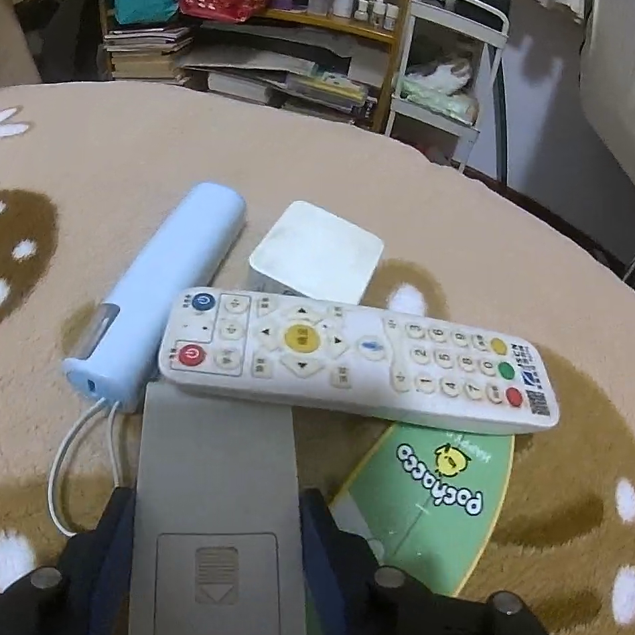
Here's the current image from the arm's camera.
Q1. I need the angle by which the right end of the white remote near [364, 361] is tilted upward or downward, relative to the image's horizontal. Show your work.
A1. Ends: right [563, 400]; left [160, 331]
Result: down by 10°

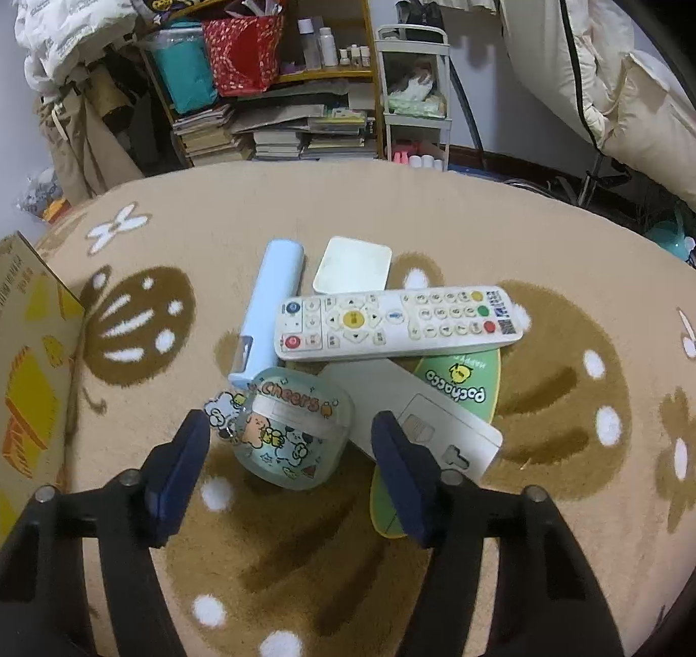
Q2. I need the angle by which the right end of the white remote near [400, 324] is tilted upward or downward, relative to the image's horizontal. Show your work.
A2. Ends: right [525, 313]; left [273, 335]
Result: up by 5°

